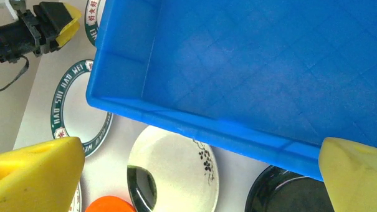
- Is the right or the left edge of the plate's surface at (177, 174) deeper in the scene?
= left
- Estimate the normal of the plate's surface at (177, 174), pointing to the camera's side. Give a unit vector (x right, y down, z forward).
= (-0.51, -0.04, -0.86)
